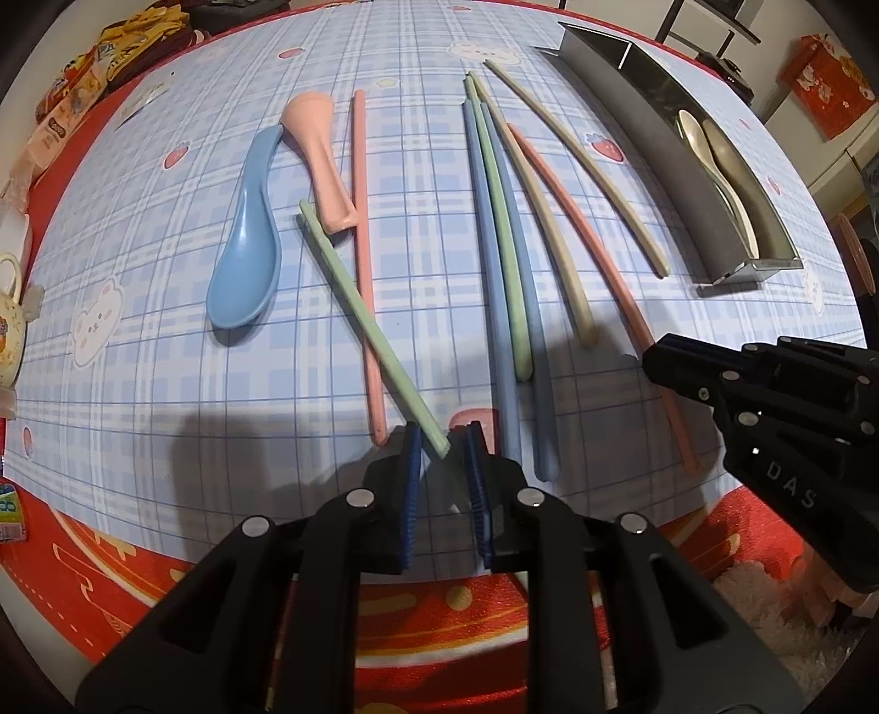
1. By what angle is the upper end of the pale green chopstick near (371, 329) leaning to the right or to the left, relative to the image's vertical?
left by 30 deg
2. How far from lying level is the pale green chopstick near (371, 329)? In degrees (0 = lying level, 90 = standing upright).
2 deg
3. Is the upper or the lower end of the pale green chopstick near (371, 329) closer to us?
lower
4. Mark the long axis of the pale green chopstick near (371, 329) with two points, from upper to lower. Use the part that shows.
(300, 200) and (447, 455)
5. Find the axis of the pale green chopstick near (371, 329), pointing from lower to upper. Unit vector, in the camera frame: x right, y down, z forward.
x=-0.53, y=-0.84, z=0.16
